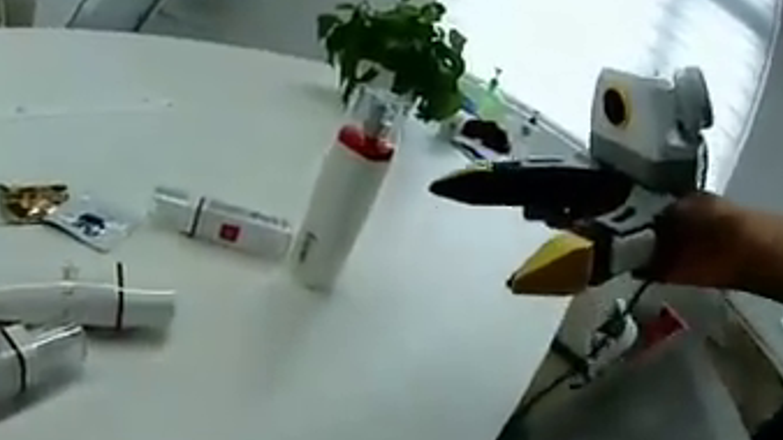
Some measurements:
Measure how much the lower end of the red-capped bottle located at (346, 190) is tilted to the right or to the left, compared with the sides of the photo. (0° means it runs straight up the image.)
left by 22 degrees
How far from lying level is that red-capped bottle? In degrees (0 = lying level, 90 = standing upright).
86 degrees
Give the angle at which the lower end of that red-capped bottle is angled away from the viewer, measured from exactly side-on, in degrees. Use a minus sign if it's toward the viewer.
16
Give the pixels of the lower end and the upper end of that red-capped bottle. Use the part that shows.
(305, 286) and (384, 94)
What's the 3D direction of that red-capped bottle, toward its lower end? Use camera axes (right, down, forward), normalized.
x=-0.42, y=0.86, z=0.28
